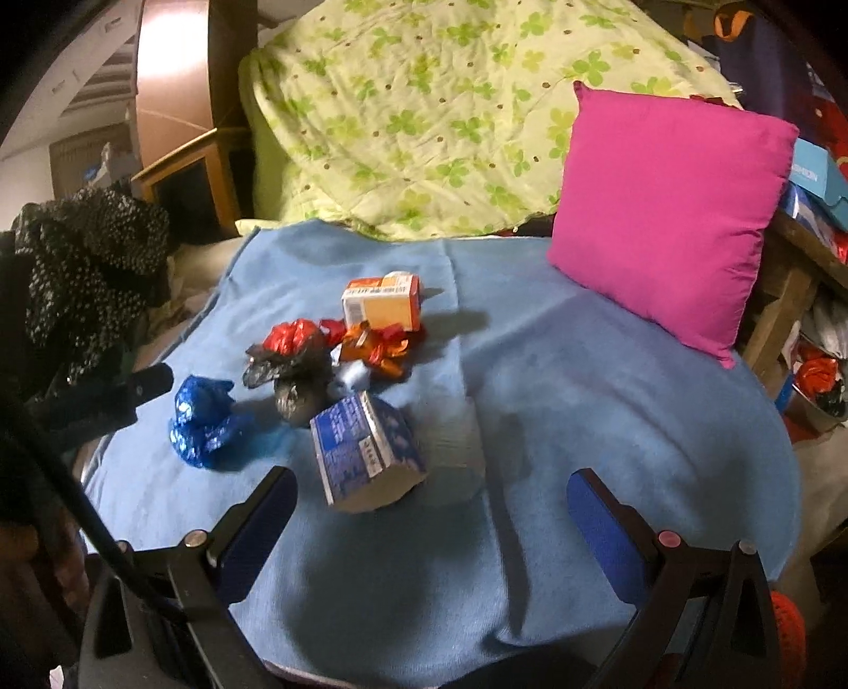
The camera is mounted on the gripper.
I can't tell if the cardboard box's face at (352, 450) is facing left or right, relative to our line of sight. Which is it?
left
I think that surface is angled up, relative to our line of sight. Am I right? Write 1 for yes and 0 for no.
1
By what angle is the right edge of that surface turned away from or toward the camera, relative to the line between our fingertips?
toward by 14 deg
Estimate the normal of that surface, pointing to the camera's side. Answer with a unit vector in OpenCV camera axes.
x=-0.26, y=-0.75, z=-0.61
